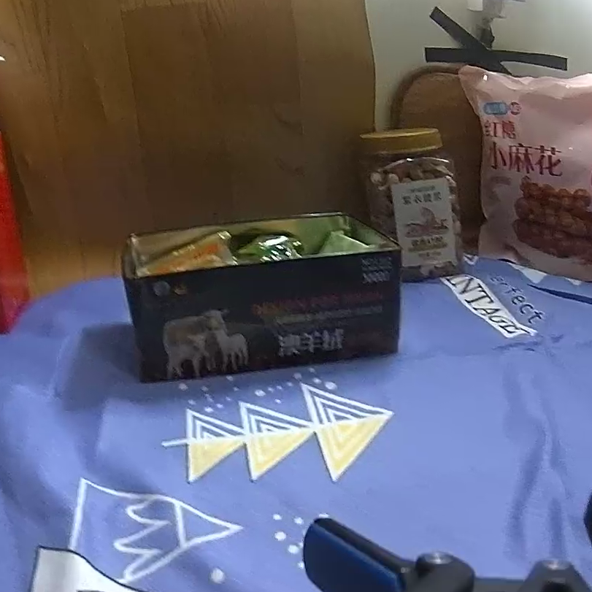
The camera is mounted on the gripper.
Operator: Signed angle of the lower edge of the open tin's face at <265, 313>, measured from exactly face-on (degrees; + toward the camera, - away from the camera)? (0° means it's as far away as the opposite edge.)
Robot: -22
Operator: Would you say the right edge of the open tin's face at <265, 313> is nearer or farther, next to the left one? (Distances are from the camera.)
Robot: Farther.
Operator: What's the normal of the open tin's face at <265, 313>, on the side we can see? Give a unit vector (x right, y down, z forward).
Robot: x=0.26, y=0.34, z=-0.90
